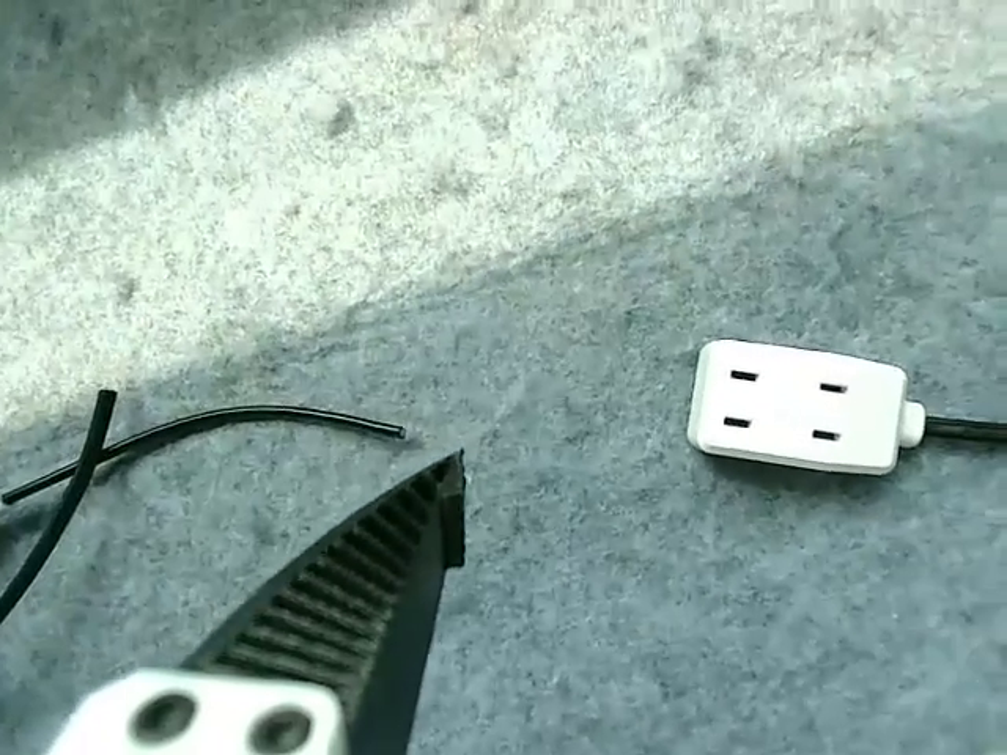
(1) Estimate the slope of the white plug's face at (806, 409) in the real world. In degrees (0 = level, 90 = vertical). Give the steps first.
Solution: Normal (right, down, forward): (-0.15, -0.10, -0.98)
Up: (-0.16, -0.04, -0.99)
Result: 3°
